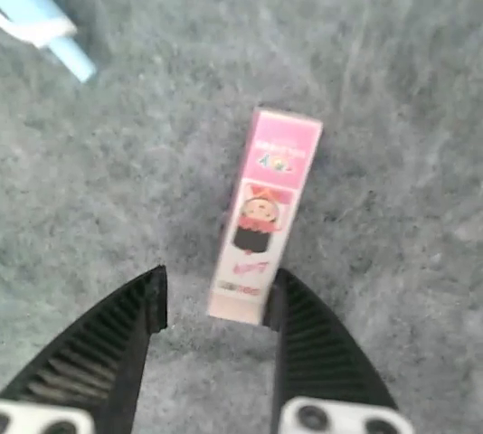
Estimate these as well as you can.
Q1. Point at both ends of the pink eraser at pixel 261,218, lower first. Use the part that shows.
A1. 231,321 and 292,113

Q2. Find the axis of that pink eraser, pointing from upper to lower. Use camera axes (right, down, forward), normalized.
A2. (-0.24, 0.90, 0.37)

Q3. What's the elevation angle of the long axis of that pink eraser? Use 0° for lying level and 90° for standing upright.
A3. 6°

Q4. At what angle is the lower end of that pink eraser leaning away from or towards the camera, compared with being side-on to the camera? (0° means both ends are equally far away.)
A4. away by 23°

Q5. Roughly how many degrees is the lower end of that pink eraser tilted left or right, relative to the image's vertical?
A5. left by 16°

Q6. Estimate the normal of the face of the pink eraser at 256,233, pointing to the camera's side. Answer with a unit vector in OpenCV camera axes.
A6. (-0.01, 0.38, -0.93)

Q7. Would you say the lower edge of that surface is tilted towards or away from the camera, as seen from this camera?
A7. away

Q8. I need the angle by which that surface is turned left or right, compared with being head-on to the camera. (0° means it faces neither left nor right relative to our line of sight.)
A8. right by 2°

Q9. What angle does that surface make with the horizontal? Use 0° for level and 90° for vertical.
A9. 8°

